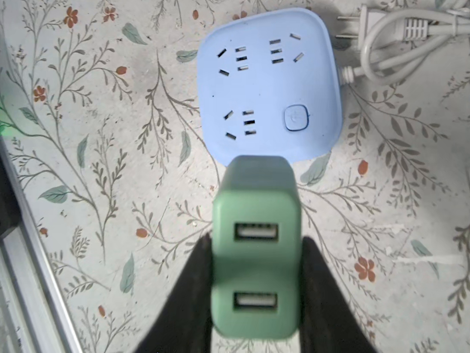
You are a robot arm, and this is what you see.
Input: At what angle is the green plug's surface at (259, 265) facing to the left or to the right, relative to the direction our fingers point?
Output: To the left by 2 degrees.
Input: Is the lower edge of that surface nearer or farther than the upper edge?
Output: Farther.
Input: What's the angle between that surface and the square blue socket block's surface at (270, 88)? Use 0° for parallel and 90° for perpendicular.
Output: 16 degrees.
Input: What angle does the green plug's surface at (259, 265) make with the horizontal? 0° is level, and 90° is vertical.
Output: 16 degrees.
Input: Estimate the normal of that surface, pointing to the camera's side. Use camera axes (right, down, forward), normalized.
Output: [-0.09, 0.27, -0.96]
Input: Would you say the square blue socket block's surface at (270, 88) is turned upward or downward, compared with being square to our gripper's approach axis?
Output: Upward.
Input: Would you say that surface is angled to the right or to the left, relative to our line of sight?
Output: To the left.
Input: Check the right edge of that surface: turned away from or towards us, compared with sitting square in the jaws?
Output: Towards us.
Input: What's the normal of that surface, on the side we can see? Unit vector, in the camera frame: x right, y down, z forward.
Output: [-0.33, 0.14, -0.93]
